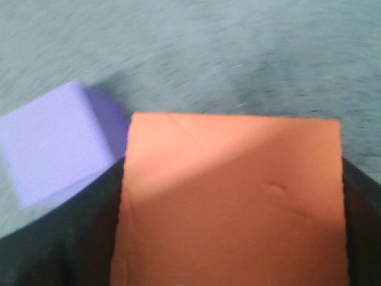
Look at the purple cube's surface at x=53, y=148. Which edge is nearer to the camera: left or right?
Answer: the right edge
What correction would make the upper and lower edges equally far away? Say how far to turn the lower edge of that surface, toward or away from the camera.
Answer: turn it 7 degrees away from the camera
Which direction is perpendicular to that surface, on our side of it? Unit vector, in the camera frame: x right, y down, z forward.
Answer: (-0.26, -0.09, -0.96)
